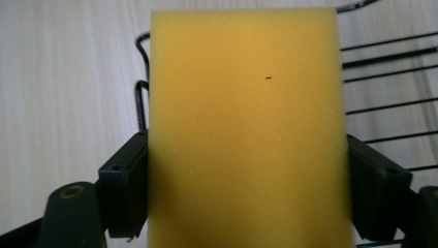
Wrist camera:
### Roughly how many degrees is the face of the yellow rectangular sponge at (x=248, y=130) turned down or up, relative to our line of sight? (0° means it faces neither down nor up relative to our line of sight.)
0 degrees

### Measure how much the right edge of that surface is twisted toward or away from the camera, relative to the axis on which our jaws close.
2 degrees toward the camera

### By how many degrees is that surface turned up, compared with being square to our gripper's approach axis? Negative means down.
20

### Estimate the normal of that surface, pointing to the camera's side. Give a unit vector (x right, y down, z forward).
(-0.03, -0.04, -1.00)

